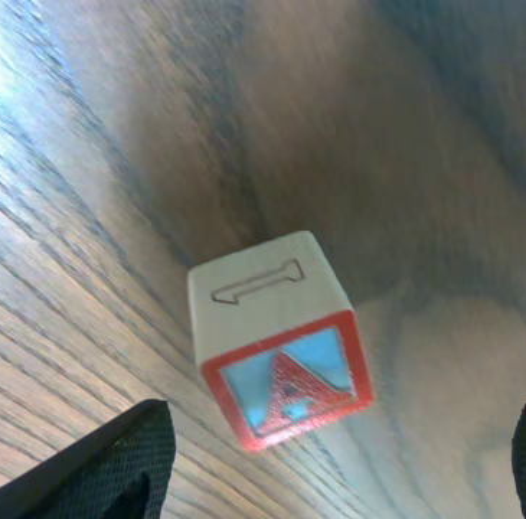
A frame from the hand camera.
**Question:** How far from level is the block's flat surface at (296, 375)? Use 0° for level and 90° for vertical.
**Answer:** 5°

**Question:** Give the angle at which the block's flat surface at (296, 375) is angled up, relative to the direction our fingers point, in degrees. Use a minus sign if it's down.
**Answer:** -3

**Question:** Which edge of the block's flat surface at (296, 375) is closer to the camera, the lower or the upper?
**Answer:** the upper edge

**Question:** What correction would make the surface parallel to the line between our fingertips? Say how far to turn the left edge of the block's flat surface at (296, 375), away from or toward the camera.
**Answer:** turn it 16° away from the camera

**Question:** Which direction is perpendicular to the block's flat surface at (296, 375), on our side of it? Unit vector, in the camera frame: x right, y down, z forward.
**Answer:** (0.14, 0.47, -0.87)

